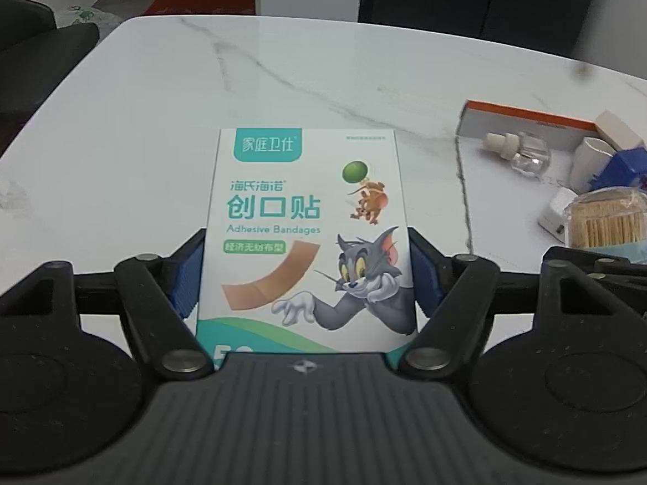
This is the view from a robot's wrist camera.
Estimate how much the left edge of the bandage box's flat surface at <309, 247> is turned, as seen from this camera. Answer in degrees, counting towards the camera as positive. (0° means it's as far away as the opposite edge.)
1
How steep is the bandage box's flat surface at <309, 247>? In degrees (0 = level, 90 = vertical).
10 degrees
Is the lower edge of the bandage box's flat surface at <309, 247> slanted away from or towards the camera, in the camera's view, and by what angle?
21 degrees towards
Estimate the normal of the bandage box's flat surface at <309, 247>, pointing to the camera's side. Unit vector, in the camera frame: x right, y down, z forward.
[0.05, -0.38, -0.92]
